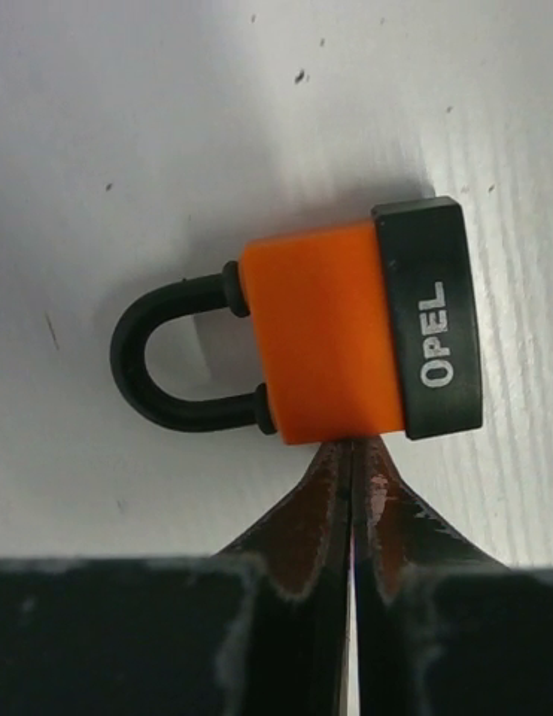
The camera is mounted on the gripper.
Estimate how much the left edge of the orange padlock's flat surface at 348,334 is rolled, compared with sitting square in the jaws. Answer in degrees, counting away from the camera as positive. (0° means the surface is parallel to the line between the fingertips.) 0
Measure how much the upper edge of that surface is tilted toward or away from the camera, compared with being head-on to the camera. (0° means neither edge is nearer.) 13 degrees toward the camera
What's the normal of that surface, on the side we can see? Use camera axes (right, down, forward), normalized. (-0.12, 0.26, -0.96)
